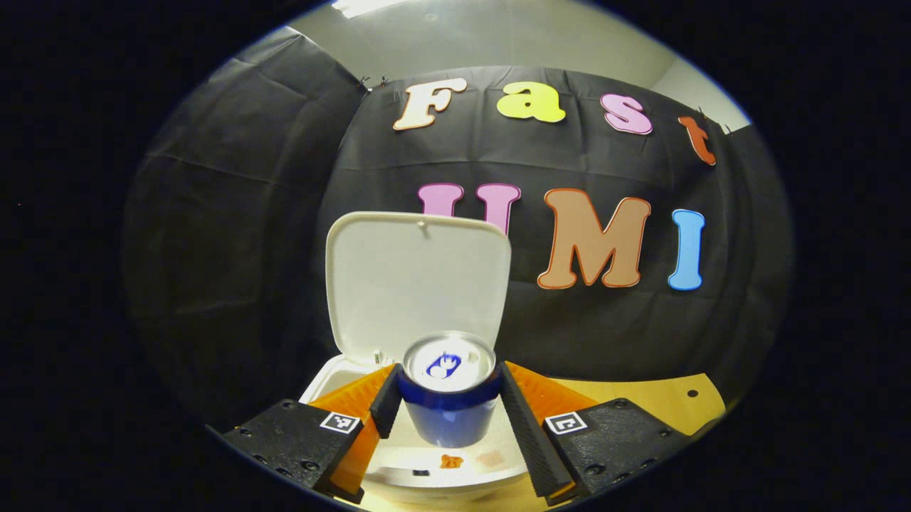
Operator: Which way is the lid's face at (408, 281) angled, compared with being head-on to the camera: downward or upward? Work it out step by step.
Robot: Normal (right, down, forward): [0.06, 0.18, -0.98]
Result: down
